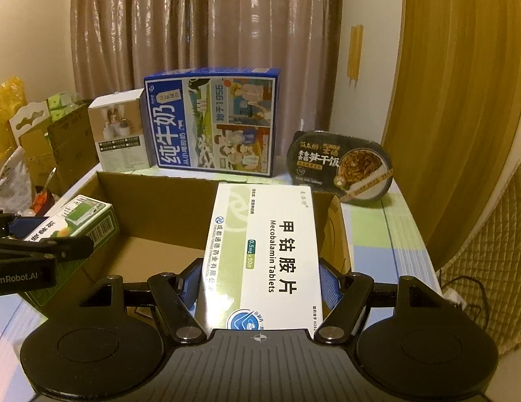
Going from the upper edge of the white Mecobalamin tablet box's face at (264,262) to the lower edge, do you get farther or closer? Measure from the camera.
Closer
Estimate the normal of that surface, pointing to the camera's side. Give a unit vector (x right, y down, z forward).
[0.00, -0.65, -0.76]
